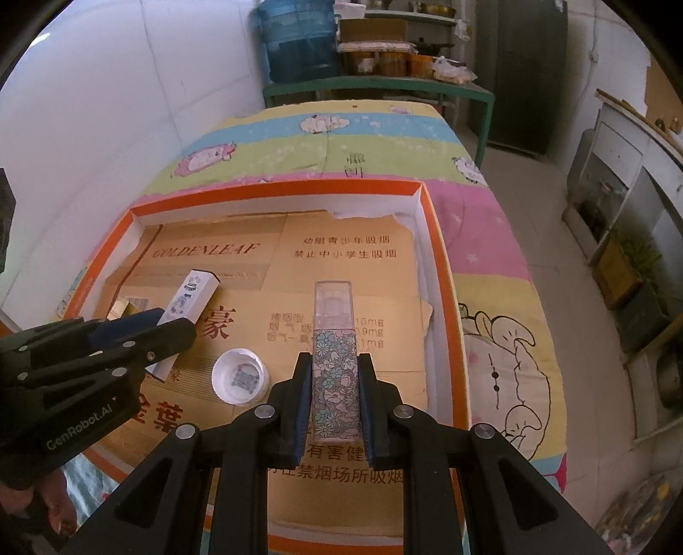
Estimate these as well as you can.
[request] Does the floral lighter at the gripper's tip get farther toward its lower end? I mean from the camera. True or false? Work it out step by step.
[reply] Ends: lower (339, 442); upper (331, 281)
Axis, upper to lower (right, down, forward): [0.06, 0.78, -0.62]
Result: False
